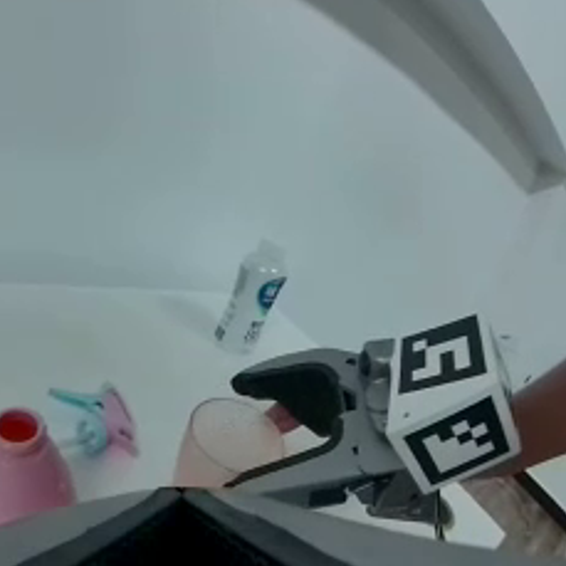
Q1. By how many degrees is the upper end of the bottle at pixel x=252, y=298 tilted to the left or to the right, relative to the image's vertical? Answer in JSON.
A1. {"direction": "right", "degrees": 23}

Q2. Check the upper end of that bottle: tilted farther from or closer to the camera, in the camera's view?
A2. closer

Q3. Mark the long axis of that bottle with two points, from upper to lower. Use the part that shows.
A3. x=274, y=243 and x=230, y=351

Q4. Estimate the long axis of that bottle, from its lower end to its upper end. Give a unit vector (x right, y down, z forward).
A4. x=0.38, y=-0.89, z=-0.25

